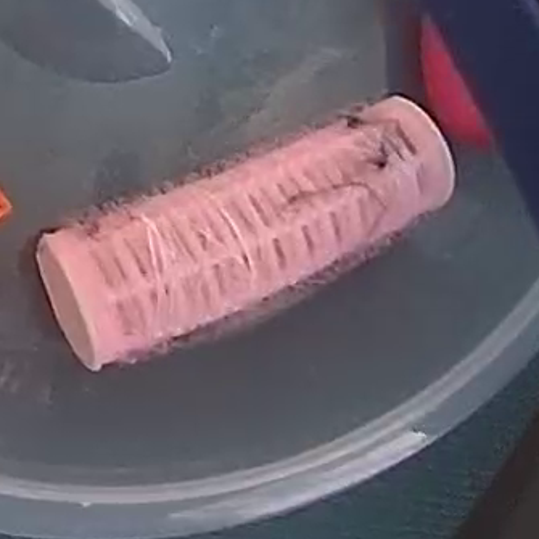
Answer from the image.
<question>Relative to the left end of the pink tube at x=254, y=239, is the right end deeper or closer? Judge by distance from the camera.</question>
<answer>Deeper</answer>
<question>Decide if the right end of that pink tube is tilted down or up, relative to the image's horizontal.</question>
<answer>Up</answer>
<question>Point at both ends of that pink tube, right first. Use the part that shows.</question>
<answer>x=446, y=144 and x=54, y=314</answer>
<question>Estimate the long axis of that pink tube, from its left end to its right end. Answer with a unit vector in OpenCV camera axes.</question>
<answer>[0.86, -0.39, 0.33]</answer>
